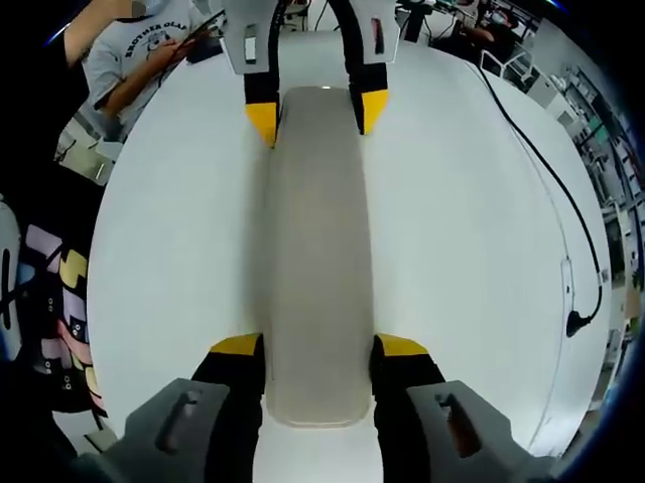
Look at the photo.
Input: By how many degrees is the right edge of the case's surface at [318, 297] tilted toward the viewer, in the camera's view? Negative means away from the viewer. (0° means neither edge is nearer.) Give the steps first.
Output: Normal (right, down, forward): x=0.09, y=-0.32, z=-0.94
Result: -4
